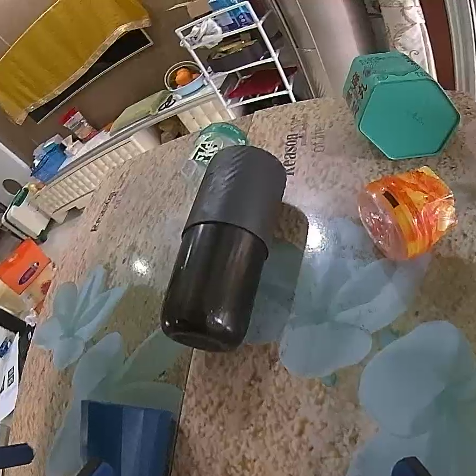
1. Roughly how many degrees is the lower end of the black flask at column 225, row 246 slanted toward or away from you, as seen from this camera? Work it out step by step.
Ends: lower column 196, row 348; upper column 257, row 147
Axis, upper to lower (right, down, forward): (-0.24, 0.86, -0.44)
Result: 27° toward me
